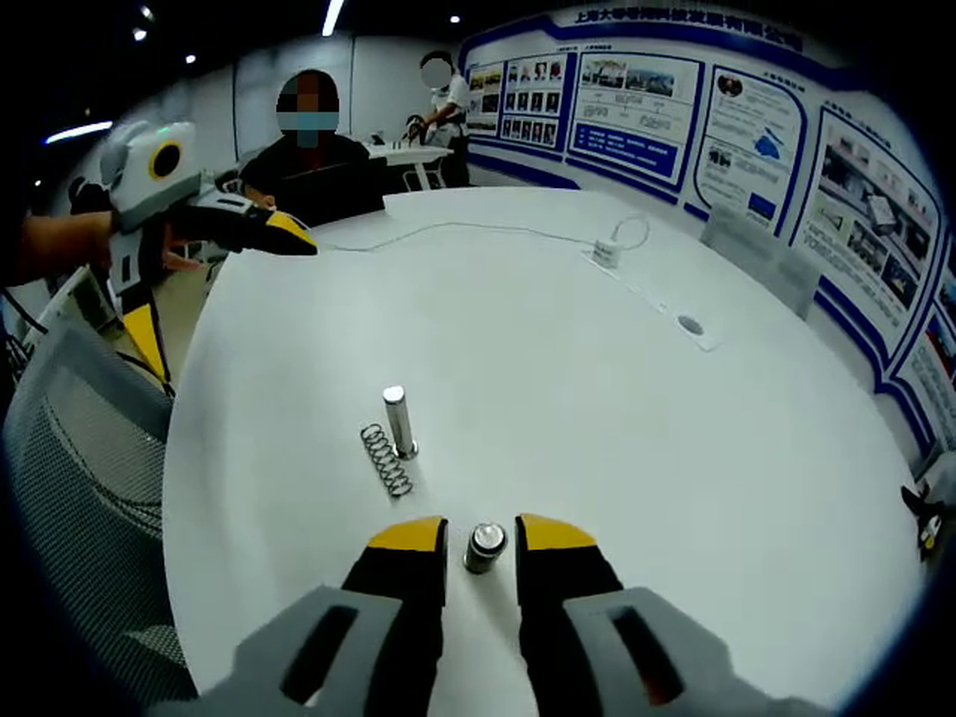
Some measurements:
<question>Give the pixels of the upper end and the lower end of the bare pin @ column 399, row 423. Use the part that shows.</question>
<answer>column 392, row 386 and column 407, row 459</answer>
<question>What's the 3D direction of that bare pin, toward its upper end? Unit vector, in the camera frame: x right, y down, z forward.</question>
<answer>[0.07, -0.73, -0.67]</answer>
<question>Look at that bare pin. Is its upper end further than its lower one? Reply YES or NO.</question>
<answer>NO</answer>
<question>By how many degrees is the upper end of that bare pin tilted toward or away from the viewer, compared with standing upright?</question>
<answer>0 deg</answer>
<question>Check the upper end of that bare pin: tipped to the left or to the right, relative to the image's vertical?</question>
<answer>to the left</answer>
